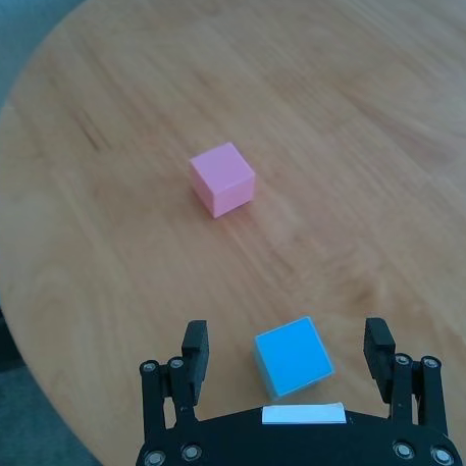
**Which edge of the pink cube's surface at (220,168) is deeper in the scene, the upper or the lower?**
The upper edge.

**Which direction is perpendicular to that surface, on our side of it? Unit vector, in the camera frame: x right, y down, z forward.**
(0.02, -0.44, -0.90)

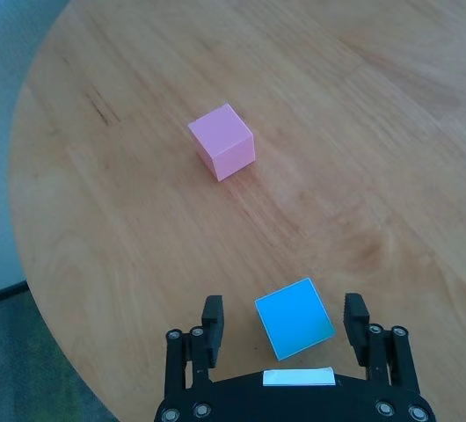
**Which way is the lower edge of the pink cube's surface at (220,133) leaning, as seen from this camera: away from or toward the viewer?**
Toward the viewer.

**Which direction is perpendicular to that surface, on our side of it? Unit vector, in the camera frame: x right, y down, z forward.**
(-0.11, -0.38, -0.92)

